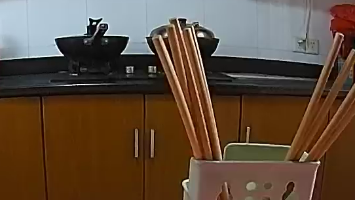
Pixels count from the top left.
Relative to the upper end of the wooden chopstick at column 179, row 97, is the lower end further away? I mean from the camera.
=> Yes
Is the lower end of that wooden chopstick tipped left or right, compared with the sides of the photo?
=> Right
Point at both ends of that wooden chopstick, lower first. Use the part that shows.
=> column 199, row 159 and column 157, row 35
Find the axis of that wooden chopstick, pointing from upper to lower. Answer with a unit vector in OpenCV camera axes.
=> (0.28, 0.83, 0.48)
